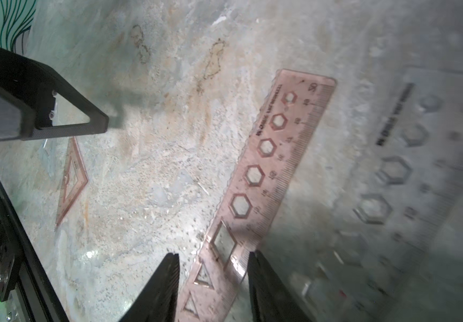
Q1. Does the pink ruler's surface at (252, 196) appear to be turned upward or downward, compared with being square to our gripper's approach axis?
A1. Upward

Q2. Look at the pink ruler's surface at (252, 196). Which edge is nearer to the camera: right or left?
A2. The right edge

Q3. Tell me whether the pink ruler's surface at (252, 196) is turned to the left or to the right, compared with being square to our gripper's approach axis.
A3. To the left

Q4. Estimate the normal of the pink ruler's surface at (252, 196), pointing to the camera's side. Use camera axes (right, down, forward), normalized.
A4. [-0.38, -0.11, -0.92]

